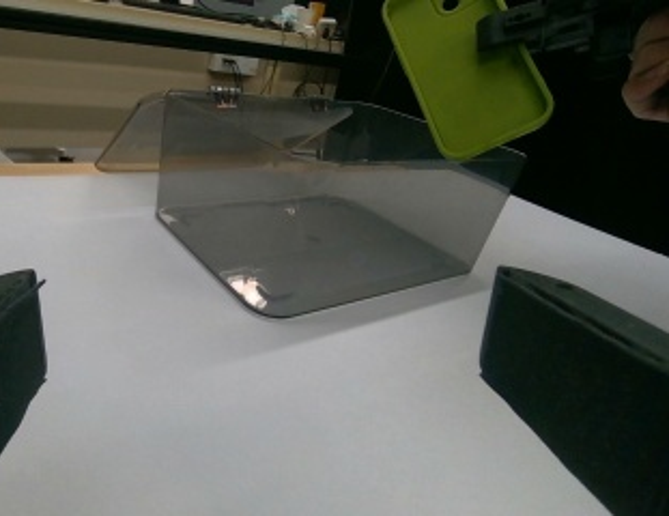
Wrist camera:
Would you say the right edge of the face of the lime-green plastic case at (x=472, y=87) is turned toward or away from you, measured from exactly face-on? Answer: toward
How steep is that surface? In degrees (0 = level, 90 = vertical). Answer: 73 degrees
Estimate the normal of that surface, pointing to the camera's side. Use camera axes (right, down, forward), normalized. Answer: x=-0.40, y=-0.02, z=-0.92
